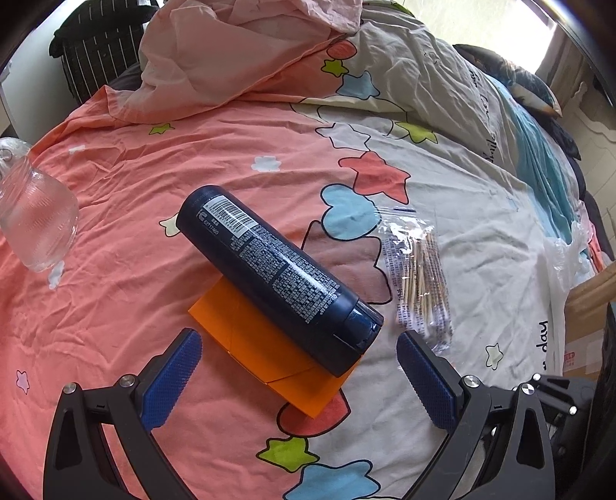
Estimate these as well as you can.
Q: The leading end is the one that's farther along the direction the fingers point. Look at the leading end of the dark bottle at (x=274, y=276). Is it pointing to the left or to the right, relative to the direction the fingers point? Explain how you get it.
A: Ends: left (x=189, y=194); right (x=362, y=355)
Axis, right to left (right, down, forward): (-0.74, -0.64, 0.21)
Fingers: (-0.05, -0.21, 0.98)
Result: To the left.
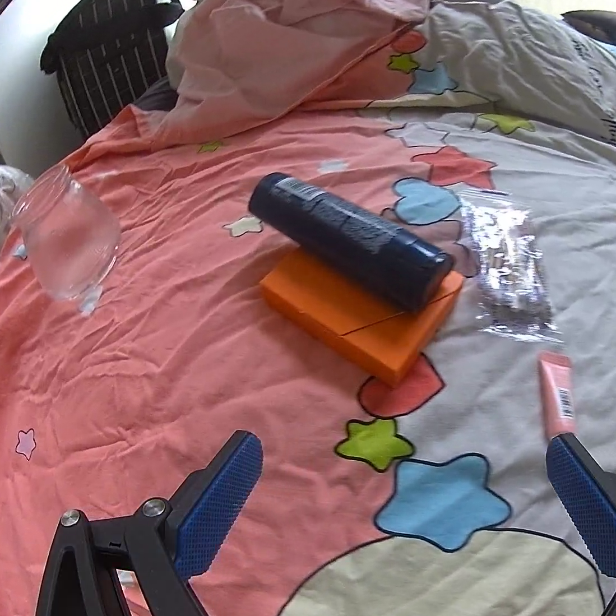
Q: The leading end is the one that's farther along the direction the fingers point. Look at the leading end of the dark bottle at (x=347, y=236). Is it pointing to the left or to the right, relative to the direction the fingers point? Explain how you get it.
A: Ends: left (x=256, y=185); right (x=437, y=290)
Axis, right to left (right, down, forward): (-0.71, -0.52, 0.47)
Fingers: (0.26, -0.18, 0.95)
Result: To the left.
